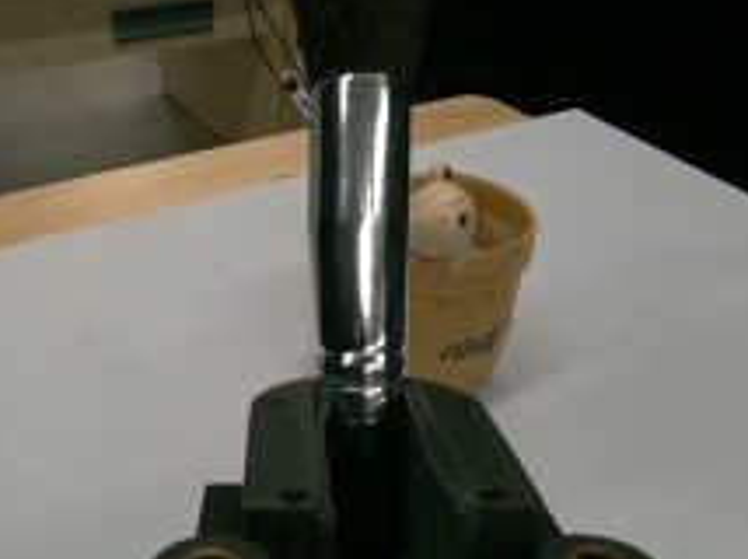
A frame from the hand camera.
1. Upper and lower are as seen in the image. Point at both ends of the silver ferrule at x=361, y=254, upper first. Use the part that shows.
x=361, y=74 and x=361, y=421
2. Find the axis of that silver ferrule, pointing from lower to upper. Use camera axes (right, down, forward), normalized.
[-0.01, -0.99, 0.12]
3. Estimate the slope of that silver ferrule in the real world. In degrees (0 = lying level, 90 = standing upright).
50°
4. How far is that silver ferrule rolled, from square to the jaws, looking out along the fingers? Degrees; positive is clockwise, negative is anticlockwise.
0
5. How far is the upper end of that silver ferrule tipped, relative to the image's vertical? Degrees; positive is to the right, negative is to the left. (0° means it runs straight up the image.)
0
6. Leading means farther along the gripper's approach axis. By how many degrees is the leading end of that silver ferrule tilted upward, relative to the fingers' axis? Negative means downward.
75
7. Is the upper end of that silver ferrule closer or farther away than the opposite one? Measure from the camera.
Farther away
